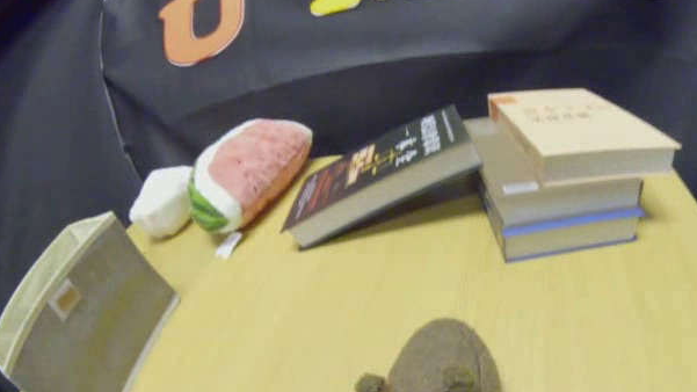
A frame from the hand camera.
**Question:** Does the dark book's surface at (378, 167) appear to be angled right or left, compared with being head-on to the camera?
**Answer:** left

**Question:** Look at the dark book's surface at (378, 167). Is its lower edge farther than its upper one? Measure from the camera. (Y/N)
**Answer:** N

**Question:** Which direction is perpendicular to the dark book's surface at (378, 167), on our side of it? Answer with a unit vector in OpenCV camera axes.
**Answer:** (-0.59, -0.71, -0.38)

